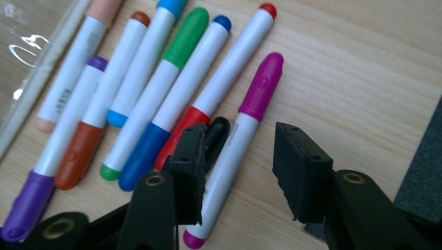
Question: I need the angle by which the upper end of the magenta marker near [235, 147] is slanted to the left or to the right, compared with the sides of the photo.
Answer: 23° right.

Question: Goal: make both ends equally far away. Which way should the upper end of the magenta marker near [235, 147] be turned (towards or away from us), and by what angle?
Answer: Turn it 2° towards us.

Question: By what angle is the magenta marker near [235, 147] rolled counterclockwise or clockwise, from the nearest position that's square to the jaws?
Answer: 25° CW.

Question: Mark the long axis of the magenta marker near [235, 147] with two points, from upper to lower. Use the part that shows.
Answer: [276, 52] and [192, 248]

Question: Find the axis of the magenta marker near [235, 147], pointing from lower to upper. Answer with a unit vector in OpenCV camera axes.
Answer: [0.40, -0.91, 0.09]

